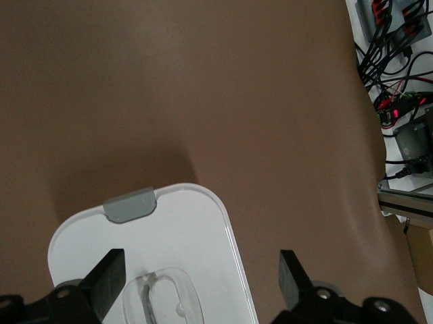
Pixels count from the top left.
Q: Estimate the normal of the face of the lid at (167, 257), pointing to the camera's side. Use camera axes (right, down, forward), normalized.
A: [0.16, 0.04, -0.99]
